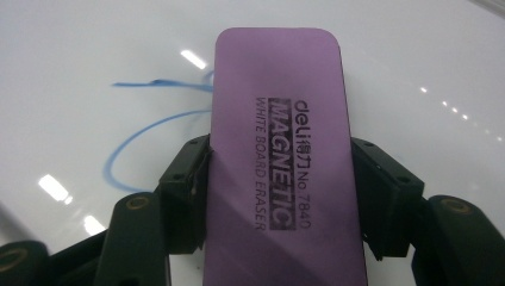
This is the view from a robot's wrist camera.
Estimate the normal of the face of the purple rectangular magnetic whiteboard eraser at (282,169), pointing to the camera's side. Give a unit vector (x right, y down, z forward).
[0.03, -0.25, -0.97]
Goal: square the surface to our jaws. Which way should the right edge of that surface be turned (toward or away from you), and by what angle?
Turn it toward me by 1 degree
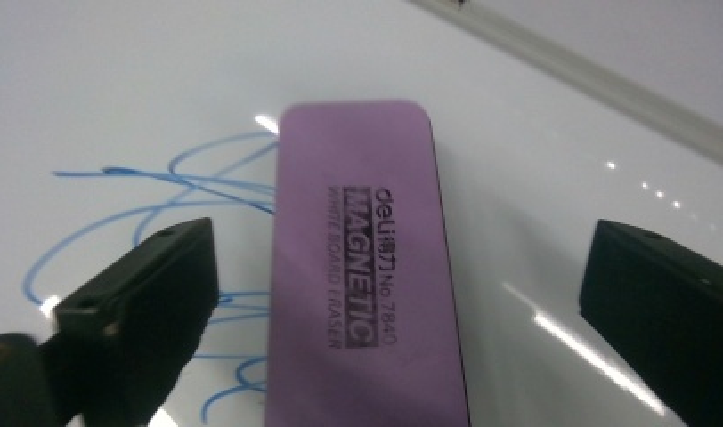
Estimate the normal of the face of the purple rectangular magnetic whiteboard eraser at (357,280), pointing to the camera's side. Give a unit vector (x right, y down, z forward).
[-0.01, -0.38, -0.92]
